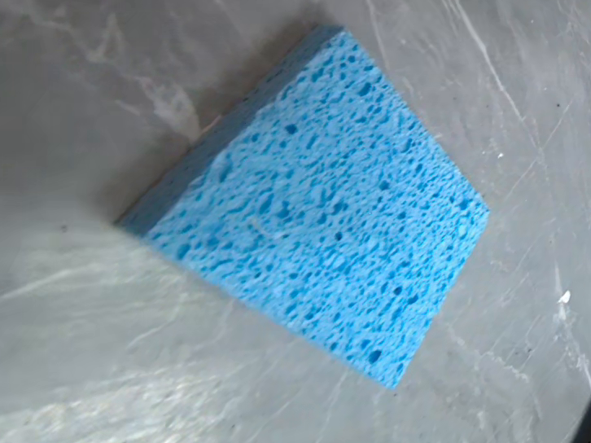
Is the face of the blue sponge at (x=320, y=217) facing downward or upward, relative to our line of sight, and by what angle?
Down by 17°.

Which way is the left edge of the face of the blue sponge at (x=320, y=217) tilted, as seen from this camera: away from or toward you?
Toward.

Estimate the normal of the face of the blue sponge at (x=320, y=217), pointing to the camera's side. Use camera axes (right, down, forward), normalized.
(0.57, 0.24, -0.79)

